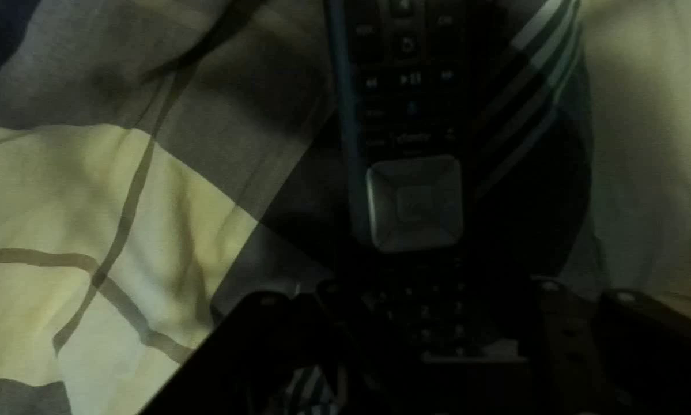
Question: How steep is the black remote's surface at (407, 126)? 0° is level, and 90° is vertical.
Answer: 7°

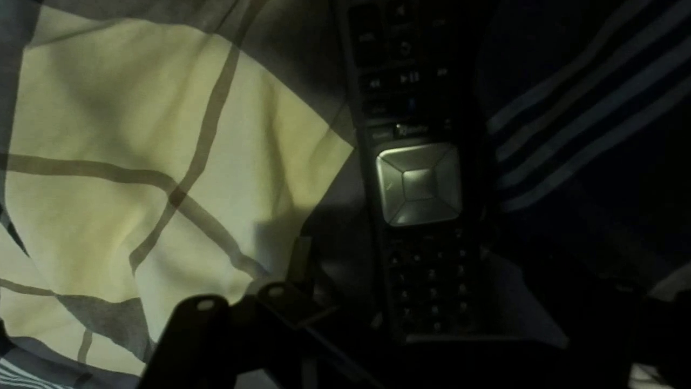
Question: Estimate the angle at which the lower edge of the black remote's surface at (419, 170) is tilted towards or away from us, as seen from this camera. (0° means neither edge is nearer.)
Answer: away from us by 15°

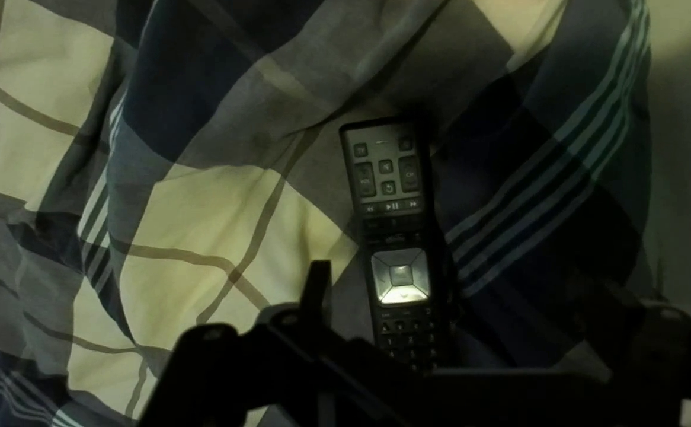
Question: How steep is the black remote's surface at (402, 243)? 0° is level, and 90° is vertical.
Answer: 13°

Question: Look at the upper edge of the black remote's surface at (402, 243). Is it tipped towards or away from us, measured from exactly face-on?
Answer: towards us

